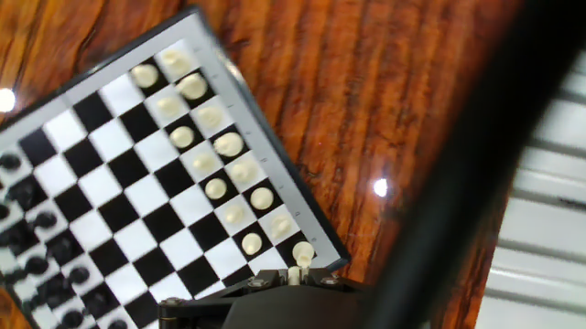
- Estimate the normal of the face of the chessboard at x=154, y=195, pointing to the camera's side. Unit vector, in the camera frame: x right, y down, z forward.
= [0.01, 0.06, -1.00]
